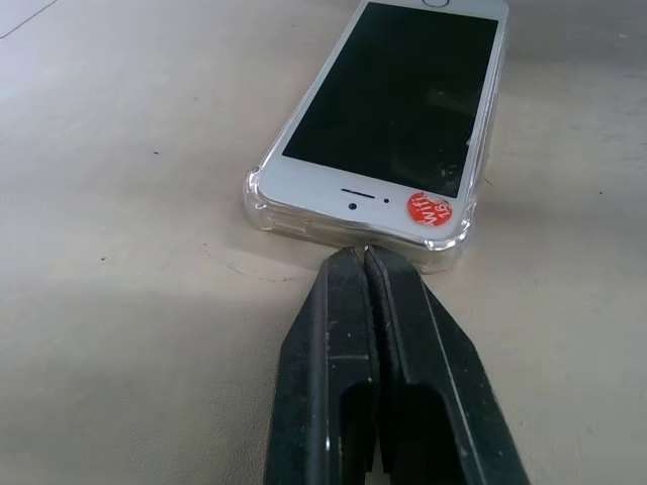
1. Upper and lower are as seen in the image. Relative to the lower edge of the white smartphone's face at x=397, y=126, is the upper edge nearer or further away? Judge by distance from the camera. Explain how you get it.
Normal (right, down, forward): x=-0.03, y=-0.53, z=-0.85
Result: further away
